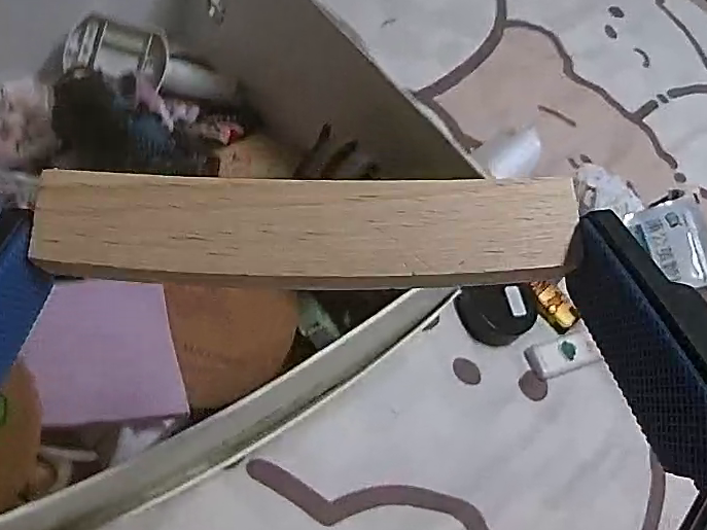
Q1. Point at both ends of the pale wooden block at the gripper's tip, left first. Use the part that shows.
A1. x=34, y=216 and x=578, y=230

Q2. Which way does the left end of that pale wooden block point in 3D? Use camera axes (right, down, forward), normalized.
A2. [-0.99, -0.01, -0.11]

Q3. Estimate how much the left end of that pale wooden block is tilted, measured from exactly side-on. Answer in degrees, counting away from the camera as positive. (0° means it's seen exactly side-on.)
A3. -3

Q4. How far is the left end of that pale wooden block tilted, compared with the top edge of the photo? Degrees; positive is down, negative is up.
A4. -1

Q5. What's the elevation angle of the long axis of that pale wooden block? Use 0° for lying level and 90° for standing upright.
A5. 12°

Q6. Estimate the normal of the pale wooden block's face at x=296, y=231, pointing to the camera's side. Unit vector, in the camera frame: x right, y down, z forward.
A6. [0.11, -0.16, -0.98]

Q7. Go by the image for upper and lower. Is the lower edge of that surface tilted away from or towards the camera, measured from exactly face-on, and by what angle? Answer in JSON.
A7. {"direction": "towards", "degrees": 12}

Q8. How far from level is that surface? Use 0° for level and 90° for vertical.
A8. 23°

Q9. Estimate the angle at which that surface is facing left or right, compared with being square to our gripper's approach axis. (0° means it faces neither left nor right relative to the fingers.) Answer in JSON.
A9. {"direction": "right", "degrees": 4}

